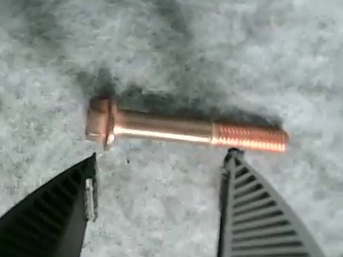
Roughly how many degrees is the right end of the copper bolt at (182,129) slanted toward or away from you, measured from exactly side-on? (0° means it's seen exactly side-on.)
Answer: Away from me by 13 degrees
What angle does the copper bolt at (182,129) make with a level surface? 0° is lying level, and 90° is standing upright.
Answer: 0 degrees
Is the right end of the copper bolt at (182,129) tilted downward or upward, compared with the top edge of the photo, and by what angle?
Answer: Downward by 6 degrees
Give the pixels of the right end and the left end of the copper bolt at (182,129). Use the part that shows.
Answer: (288,141) and (86,119)
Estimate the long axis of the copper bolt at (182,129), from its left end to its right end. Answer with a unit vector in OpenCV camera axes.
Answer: (0.98, 0.10, 0.19)
